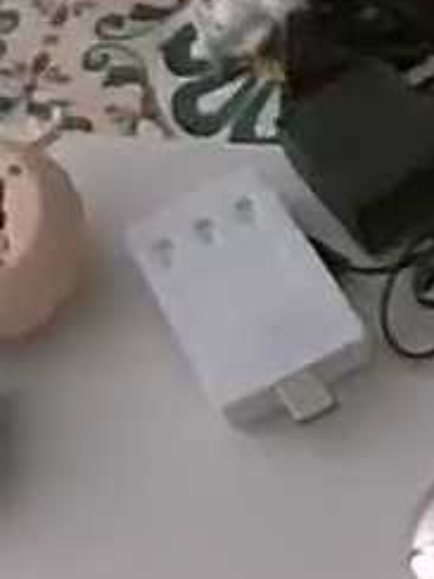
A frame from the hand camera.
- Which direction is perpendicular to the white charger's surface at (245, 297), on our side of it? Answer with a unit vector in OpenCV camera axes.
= (-0.28, -0.54, -0.79)
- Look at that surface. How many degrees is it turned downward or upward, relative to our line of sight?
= Up by 34 deg
